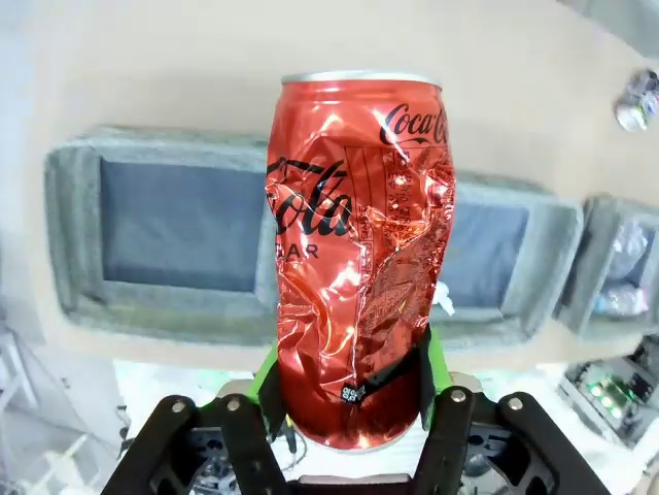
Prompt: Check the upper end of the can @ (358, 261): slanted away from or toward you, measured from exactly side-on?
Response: Toward.

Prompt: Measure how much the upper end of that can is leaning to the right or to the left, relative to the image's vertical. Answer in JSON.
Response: {"direction": "right", "degrees": 4}

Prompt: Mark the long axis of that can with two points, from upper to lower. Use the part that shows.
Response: (369, 74) and (343, 448)

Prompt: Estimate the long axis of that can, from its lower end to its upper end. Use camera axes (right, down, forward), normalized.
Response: x=0.04, y=-0.96, z=-0.26

